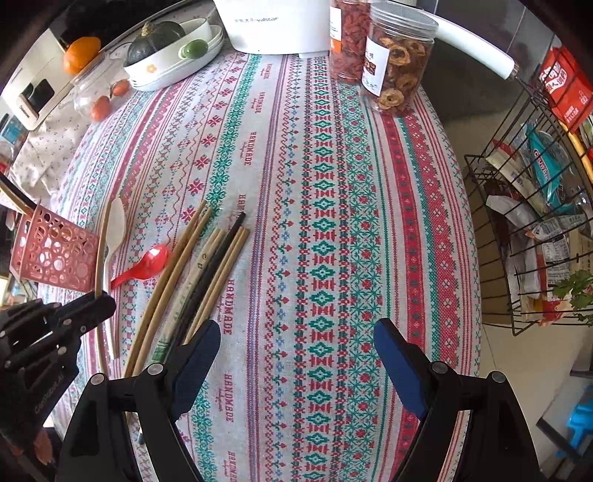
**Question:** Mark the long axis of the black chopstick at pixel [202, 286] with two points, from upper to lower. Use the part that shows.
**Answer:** [244, 212] and [166, 363]

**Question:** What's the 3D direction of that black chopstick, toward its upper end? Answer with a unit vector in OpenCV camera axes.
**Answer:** x=0.46, y=-0.85, z=0.25

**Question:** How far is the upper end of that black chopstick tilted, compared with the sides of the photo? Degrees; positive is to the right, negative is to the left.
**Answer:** 27

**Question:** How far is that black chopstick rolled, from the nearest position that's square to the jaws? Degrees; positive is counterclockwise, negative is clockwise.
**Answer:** -30

